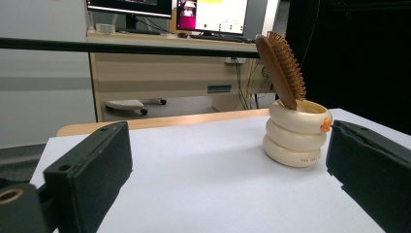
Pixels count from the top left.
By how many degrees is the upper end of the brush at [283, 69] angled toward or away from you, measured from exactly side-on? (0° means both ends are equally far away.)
14° toward me
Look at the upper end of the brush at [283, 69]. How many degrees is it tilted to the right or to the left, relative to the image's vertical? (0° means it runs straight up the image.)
22° to the left
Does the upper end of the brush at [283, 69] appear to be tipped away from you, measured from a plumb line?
No
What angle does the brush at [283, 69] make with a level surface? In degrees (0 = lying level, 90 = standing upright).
57°
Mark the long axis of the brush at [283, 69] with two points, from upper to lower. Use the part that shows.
[267, 30] and [298, 108]
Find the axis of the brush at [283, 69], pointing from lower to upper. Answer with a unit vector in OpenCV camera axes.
(-0.46, -0.85, -0.27)
